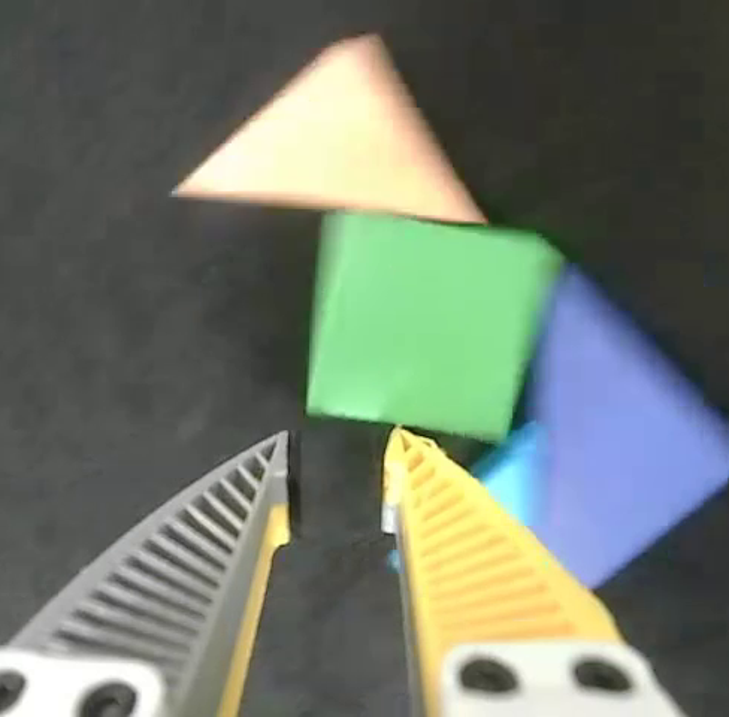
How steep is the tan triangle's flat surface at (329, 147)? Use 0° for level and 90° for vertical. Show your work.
Normal (right, down, forward): [-0.07, 0.32, -0.94]
Up: [-0.05, 0.34, -0.94]
Result: 1 deg
